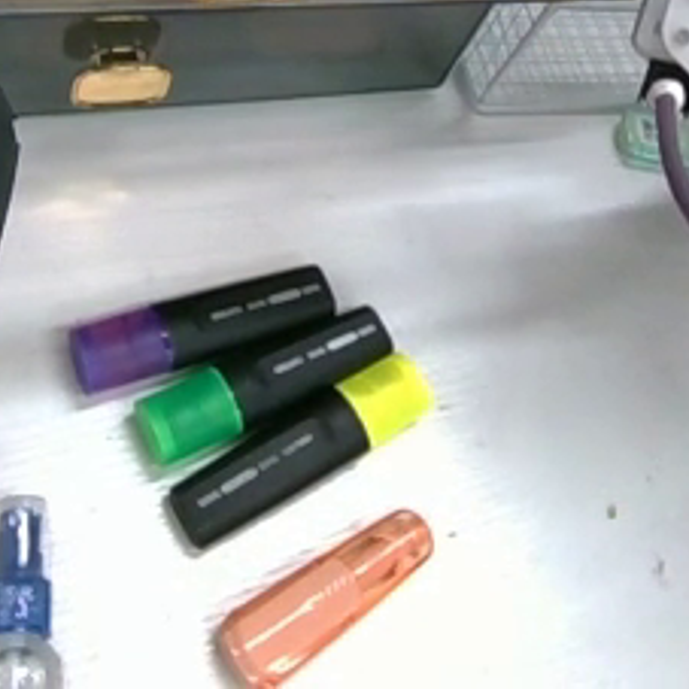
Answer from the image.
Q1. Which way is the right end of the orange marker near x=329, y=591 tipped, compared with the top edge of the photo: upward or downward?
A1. Up.

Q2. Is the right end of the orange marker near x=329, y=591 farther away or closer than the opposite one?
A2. Farther away.

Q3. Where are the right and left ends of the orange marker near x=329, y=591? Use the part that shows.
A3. x=426, y=526 and x=227, y=658

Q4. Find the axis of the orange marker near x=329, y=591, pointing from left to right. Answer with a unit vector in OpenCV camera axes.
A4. (0.78, -0.38, 0.50)

